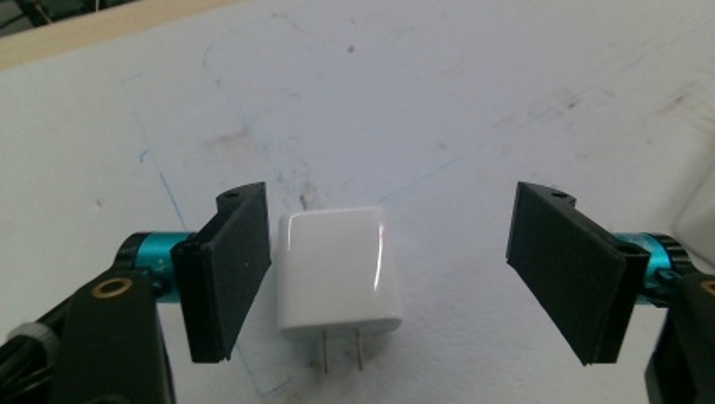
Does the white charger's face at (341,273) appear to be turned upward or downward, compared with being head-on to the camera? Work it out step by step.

Normal (right, down, forward): [0.03, -0.53, -0.85]
Result: Upward.

